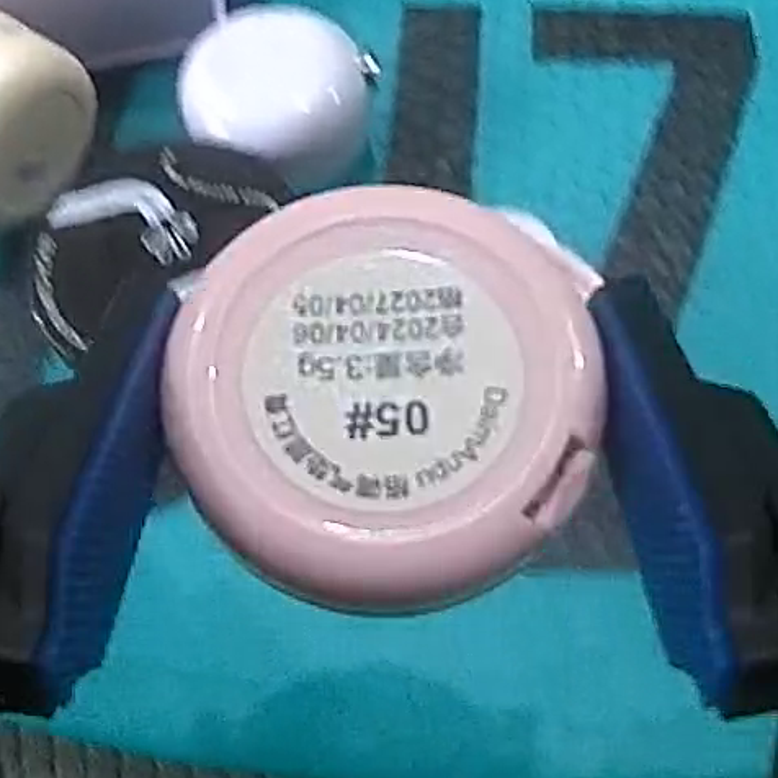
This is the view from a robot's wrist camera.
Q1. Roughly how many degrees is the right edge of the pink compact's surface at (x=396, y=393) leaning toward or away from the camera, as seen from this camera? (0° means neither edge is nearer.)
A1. 0°

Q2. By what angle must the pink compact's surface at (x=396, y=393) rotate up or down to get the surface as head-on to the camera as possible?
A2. turn it down by 14°

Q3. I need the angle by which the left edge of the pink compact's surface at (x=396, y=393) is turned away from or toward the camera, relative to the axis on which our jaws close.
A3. away from the camera by 1°

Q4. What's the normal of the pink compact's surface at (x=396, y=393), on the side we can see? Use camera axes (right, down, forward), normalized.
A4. x=-0.01, y=-0.24, z=-0.97

